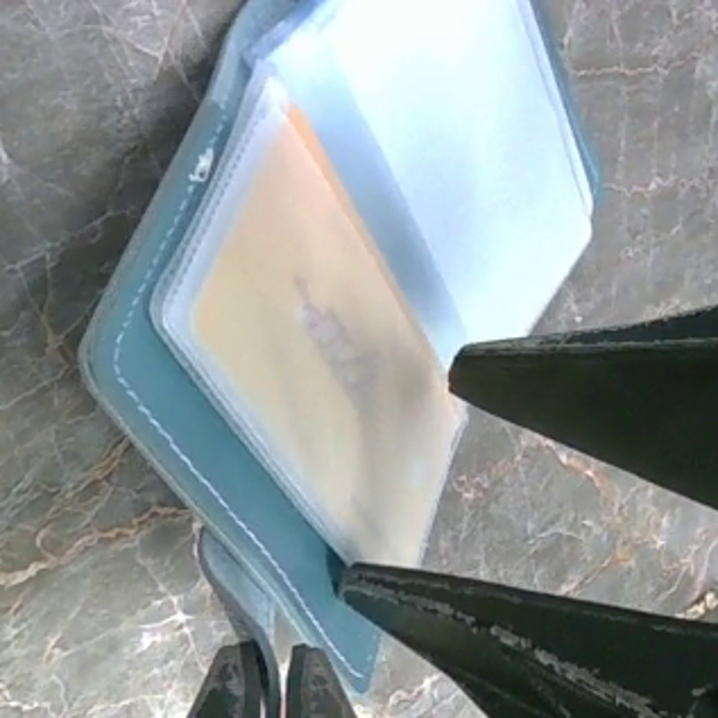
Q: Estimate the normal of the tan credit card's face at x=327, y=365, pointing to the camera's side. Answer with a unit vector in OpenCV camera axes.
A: [0.86, -0.09, -0.50]
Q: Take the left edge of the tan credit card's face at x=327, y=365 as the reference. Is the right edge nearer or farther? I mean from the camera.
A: Farther
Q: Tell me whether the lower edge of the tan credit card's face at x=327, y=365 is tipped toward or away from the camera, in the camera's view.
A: Toward the camera
